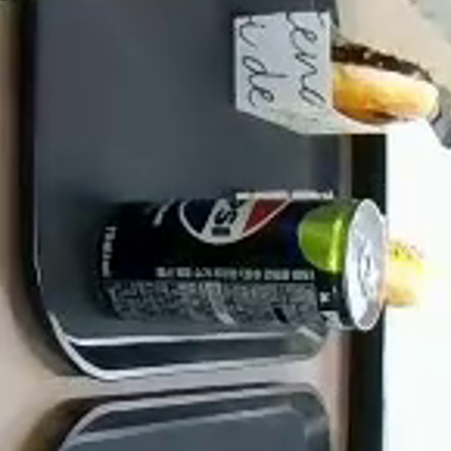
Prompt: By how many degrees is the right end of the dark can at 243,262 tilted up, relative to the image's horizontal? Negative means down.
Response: 0

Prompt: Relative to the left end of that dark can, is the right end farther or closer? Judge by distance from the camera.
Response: closer

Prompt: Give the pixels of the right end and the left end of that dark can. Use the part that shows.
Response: 387,264 and 100,264

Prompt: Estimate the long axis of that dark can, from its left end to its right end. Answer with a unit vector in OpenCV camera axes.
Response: (0.86, -0.02, -0.51)

